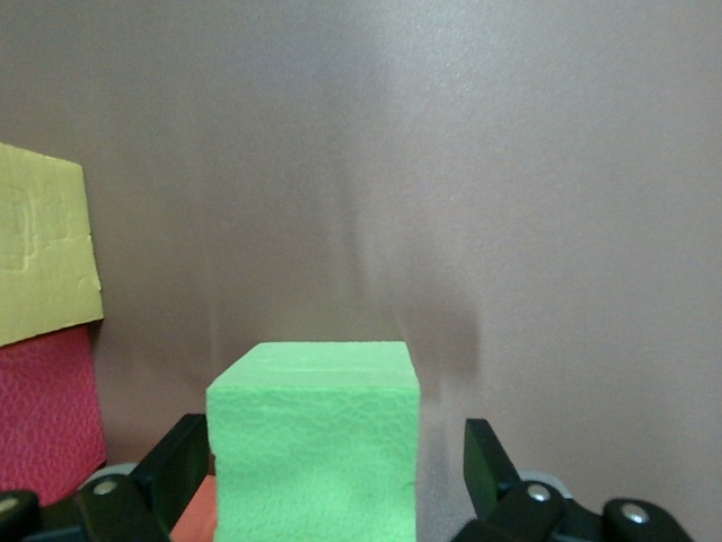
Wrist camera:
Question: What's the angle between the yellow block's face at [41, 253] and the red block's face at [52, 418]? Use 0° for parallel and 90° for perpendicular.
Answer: 1 degree

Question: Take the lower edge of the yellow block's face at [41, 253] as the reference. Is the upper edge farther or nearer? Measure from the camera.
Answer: Farther

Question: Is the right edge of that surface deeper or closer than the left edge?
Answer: Deeper

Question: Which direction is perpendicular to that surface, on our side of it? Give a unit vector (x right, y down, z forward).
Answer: [1.00, -0.09, -0.03]

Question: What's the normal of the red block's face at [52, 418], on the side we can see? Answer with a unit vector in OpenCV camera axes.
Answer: [1.00, -0.07, -0.01]

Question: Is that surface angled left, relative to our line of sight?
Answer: No

